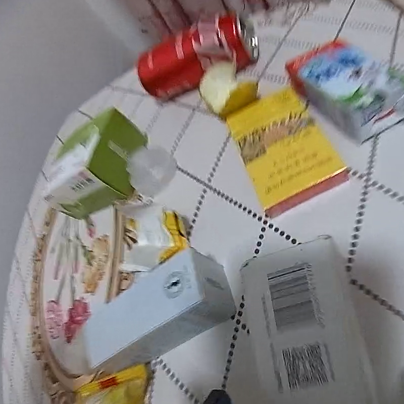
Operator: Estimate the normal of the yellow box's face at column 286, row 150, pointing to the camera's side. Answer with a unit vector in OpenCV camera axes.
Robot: x=-0.54, y=-0.47, z=-0.70
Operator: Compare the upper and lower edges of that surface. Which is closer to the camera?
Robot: lower
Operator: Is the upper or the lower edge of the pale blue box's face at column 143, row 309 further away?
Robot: upper
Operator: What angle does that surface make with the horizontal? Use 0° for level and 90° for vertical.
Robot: 0°
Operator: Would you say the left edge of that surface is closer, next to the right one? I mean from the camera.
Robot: no
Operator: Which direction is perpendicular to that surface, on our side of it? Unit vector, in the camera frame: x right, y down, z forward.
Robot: x=-0.54, y=-0.47, z=-0.70
